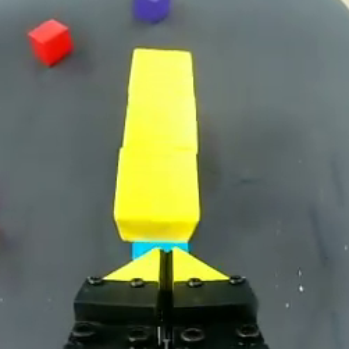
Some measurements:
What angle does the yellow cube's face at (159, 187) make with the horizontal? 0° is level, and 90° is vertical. 4°
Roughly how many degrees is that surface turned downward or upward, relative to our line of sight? Up by 21°
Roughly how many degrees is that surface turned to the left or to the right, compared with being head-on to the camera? 0°
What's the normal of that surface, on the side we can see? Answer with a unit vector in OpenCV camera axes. (0.05, -0.40, -0.92)
